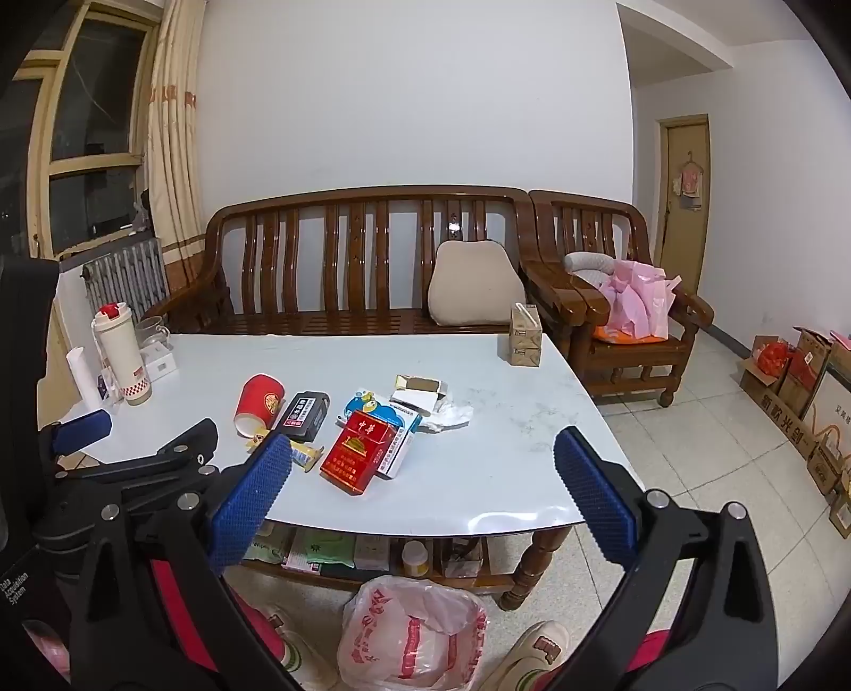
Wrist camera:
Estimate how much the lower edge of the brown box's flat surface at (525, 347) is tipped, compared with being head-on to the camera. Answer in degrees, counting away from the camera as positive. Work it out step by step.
Normal (right, down, forward): x=-0.21, y=0.47, z=-0.86
Result: 29
